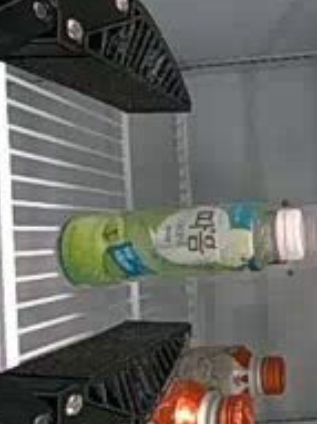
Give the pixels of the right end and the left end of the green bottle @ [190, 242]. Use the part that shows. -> [304, 232] and [58, 254]
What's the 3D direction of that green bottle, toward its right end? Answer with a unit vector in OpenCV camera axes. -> x=0.94, y=-0.09, z=-0.34
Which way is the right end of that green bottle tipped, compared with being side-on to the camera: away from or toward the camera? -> toward
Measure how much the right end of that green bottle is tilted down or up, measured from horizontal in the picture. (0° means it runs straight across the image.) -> up by 5 degrees
